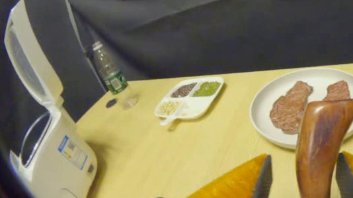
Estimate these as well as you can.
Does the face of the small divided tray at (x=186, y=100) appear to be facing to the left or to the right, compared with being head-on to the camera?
To the left

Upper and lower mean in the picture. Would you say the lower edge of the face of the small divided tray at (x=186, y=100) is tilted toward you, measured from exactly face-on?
Yes

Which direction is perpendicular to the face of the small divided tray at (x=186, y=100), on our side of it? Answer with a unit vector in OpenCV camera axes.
[-0.45, -0.76, -0.48]

